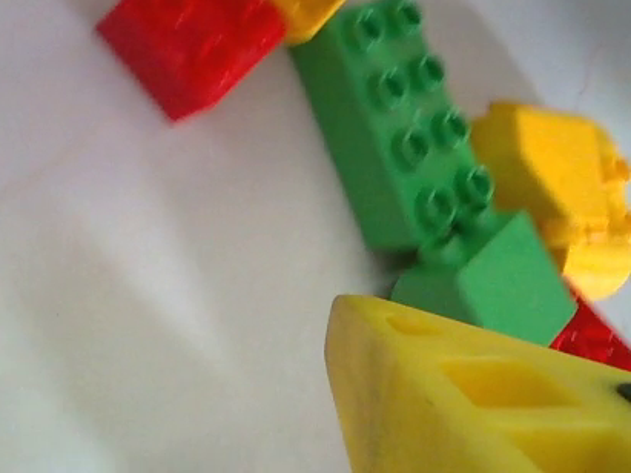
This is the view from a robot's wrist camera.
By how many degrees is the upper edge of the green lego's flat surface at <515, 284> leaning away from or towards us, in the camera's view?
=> 4 degrees away from us
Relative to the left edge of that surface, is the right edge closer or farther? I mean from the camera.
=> farther
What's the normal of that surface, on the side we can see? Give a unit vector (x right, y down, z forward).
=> x=0.59, y=-0.07, z=-0.80
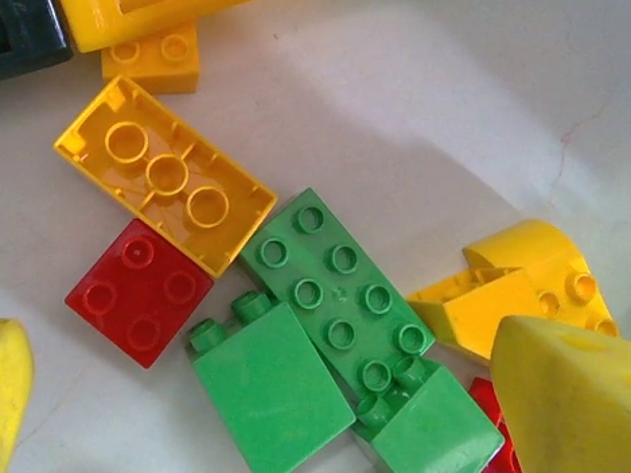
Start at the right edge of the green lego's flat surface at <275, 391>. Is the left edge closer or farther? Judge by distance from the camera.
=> closer
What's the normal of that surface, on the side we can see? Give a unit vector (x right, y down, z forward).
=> x=0.28, y=-0.08, z=-0.96
